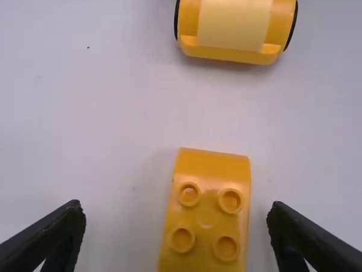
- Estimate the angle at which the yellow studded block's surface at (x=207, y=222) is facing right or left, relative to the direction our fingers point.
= 6° left
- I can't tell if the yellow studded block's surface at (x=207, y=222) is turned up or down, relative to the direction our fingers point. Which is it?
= Up
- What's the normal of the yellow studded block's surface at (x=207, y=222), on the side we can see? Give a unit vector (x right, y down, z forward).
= [-0.05, -0.30, -0.95]
